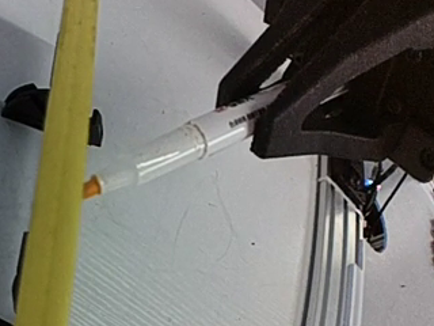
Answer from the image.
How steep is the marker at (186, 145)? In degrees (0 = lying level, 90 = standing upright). 19°
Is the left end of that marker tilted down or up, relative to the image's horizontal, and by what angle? down by 27°
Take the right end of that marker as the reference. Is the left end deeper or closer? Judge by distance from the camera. closer
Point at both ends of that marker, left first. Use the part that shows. (83, 196) and (289, 93)
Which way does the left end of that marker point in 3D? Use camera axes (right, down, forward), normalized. [-0.72, 0.39, -0.58]
